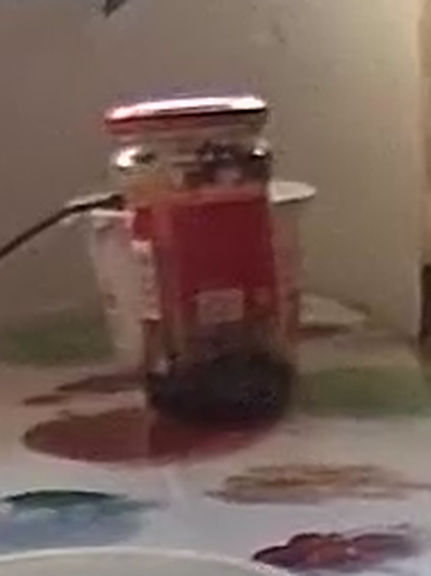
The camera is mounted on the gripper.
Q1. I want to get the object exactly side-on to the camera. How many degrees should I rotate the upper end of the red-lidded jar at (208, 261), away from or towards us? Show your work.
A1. Ends: upper (183, 96); lower (229, 427)
Axis, lower to upper (right, down, forward): x=-0.10, y=-0.98, z=-0.19
Result: turn it away from us by 10°

